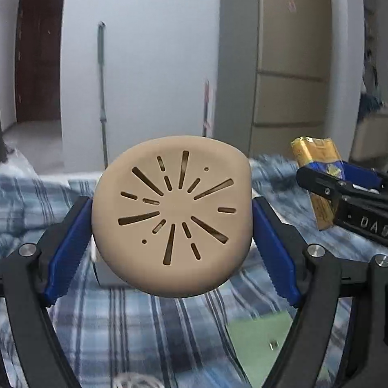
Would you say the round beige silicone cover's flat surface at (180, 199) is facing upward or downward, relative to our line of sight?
up

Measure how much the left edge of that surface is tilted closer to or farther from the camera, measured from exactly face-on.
closer by 1°

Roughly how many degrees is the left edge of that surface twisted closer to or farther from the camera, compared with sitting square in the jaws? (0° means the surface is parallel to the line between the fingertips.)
farther by 1°

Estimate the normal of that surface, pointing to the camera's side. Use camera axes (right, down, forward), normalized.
x=0.07, y=-0.42, z=-0.91

